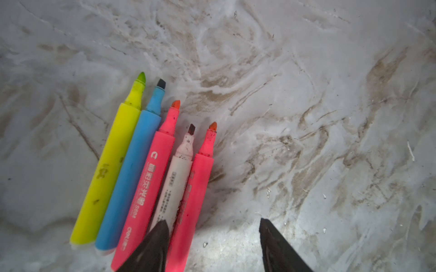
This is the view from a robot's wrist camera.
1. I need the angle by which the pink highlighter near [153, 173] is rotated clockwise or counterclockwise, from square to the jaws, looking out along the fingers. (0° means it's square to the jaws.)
21° clockwise
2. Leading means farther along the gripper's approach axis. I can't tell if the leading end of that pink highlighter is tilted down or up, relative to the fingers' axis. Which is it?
Up
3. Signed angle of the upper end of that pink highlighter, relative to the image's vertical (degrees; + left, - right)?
-18
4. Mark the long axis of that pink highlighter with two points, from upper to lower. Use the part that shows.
[177, 99] and [121, 271]
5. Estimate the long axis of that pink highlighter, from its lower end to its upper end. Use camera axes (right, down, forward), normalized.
(0.30, -0.95, 0.14)
